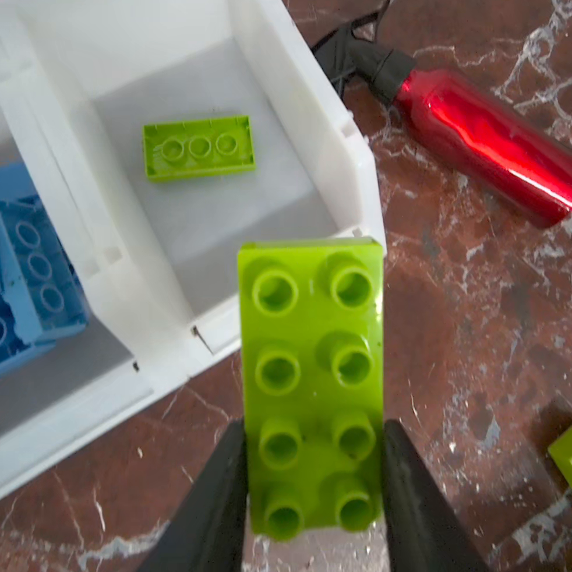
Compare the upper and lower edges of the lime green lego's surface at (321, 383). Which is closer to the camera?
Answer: Upper.
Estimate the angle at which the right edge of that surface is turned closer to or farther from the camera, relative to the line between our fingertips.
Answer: 4° farther.
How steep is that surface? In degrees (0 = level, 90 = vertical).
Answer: 16°.
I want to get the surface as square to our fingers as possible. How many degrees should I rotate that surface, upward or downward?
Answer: Turn it 23° down.
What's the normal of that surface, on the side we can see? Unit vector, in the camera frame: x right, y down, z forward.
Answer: (0.01, 0.22, -0.98)
